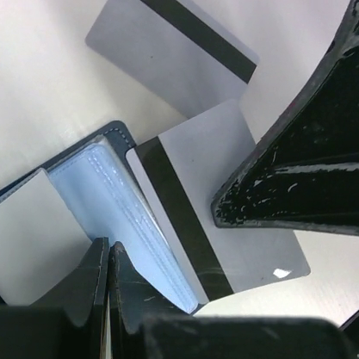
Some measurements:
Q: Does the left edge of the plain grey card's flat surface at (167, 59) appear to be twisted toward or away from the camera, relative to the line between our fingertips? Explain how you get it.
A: Normal (right, down, forward): [0.48, -0.05, -0.87]
Line between the fingertips: [0.98, 0.00, 0.19]
Result: Toward the camera.
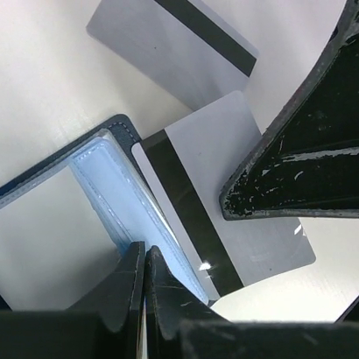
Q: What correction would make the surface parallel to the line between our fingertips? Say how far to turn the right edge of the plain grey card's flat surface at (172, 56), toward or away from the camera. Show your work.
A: Normal (right, down, forward): [0.49, -0.08, -0.87]
Line between the fingertips: [1.00, 0.00, 0.09]
Result: Turn it 24° toward the camera.
